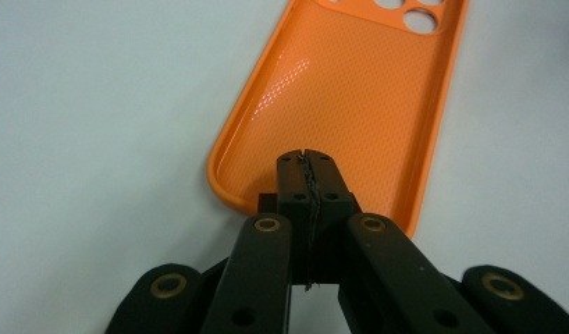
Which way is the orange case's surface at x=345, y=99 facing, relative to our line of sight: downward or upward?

up

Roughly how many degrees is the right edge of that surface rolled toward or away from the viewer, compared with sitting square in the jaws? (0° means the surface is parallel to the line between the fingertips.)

0 degrees

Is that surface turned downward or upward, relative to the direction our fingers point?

up

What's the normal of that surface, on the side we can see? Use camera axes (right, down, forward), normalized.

x=0.03, y=-0.37, z=-0.93

